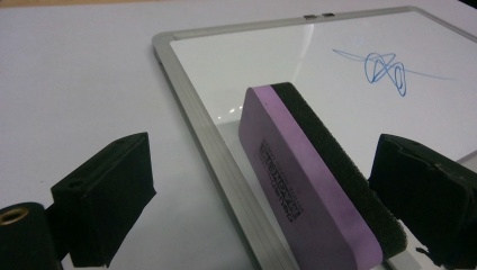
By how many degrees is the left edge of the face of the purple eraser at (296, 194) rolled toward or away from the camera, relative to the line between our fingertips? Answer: 67° away
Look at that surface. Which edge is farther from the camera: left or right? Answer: left
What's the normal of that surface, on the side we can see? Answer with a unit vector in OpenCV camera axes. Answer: [-0.92, 0.15, -0.37]
